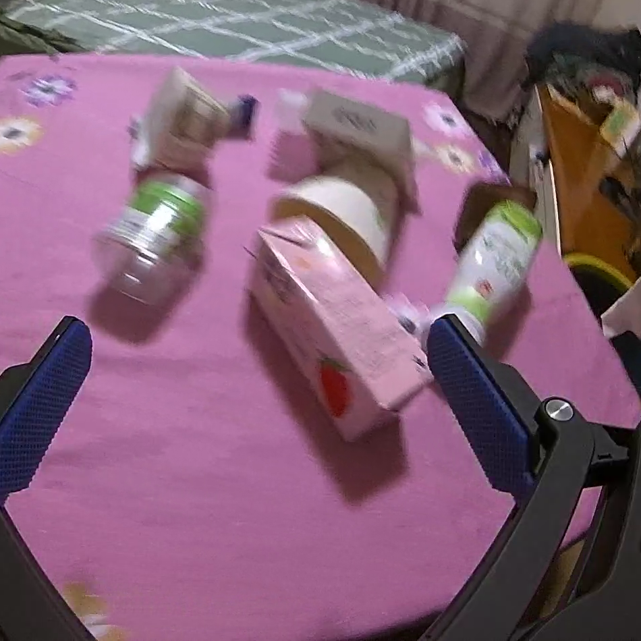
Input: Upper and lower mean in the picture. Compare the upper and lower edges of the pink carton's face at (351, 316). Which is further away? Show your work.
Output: Normal (right, down, forward): [0.22, -0.57, -0.79]
Result: The upper edge.
